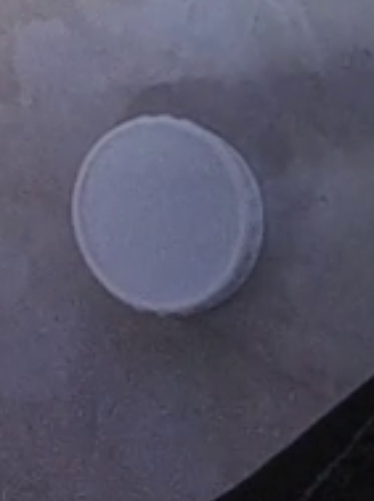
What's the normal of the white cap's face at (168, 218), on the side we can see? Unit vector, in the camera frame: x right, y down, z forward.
(-0.19, -0.05, -0.98)

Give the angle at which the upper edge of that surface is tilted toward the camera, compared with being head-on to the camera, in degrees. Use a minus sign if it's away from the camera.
-5

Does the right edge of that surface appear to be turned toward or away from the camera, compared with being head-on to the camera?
toward

